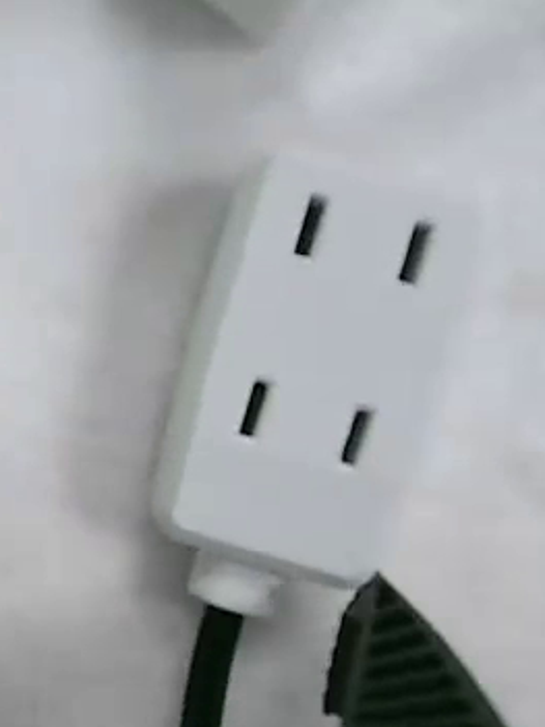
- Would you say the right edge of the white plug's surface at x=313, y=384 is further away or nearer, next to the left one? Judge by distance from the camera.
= Further away
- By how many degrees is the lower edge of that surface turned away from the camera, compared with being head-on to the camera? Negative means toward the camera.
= 0
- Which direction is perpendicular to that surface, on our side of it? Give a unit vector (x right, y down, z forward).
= [0.15, -0.03, -0.99]
